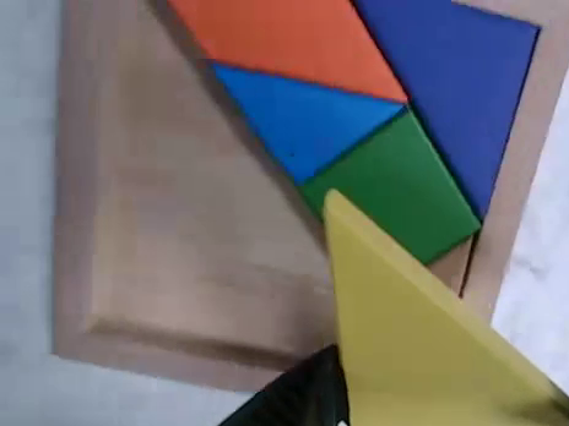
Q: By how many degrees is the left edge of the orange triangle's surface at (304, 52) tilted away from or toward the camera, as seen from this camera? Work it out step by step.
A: Normal (right, down, forward): (-0.19, 0.16, -0.97)
Result: 9 degrees away
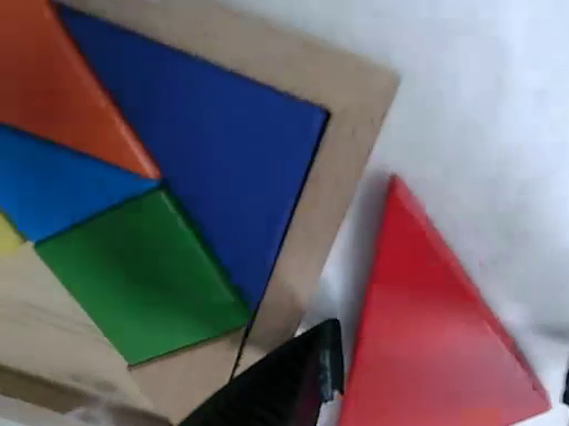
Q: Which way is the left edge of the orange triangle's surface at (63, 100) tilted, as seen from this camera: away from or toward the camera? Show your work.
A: Normal (right, down, forward): (-0.19, 0.35, -0.92)
Result: Away
